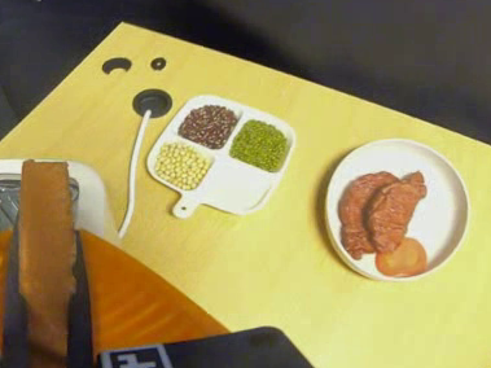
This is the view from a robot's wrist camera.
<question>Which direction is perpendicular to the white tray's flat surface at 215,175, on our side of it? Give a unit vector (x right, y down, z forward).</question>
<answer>x=0.13, y=-0.48, z=-0.86</answer>
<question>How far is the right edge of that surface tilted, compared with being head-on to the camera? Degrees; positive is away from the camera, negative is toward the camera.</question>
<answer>5</answer>
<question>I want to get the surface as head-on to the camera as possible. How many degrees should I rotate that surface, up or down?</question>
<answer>Turn it 30 degrees down.</answer>
